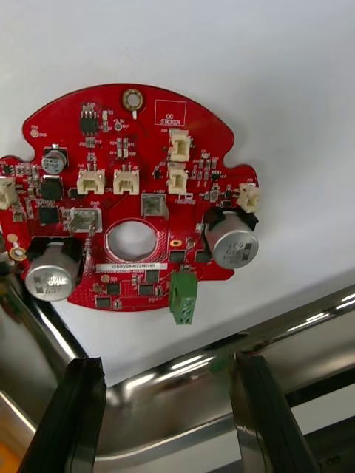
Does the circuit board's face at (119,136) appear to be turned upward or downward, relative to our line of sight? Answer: Downward.
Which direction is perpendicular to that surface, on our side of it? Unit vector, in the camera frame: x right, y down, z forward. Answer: [0.14, 0.52, -0.84]
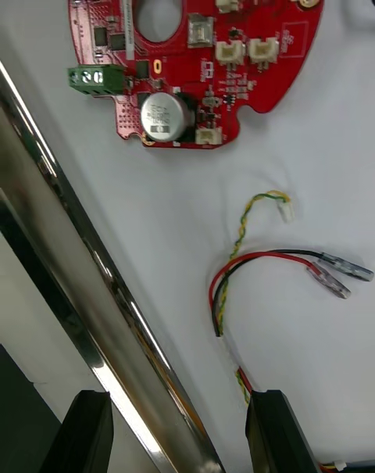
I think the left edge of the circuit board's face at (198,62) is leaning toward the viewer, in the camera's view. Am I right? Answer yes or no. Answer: No.
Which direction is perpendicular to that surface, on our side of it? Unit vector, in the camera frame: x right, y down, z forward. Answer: [-0.32, 0.34, -0.89]
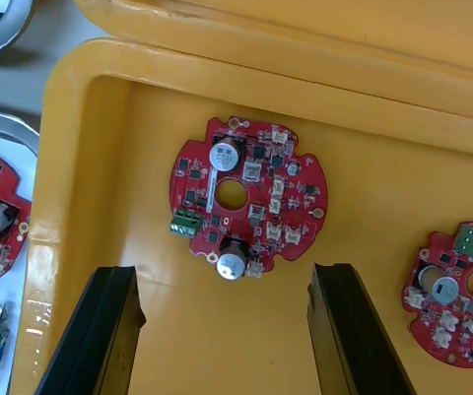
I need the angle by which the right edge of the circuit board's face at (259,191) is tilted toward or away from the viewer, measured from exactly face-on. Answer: Toward the viewer by 5°.
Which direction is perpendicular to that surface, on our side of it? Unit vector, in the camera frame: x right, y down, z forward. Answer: [-0.13, 0.40, -0.90]
